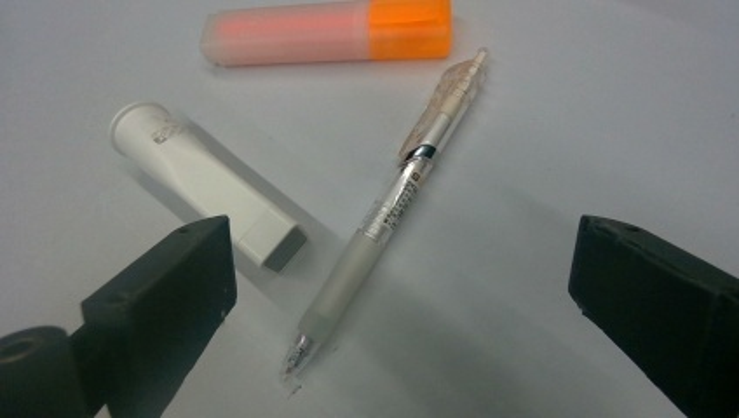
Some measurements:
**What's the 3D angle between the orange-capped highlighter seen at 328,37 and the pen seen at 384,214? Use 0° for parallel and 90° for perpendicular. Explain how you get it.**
Ends: right 451,32; left 200,43
Axis, left to right (right, down, forward): (0.99, 0.04, -0.17)
Other ends: upper 482,47; lower 287,380
Other axis, lower to upper: (0.50, -0.84, 0.23)
Result: 65 degrees

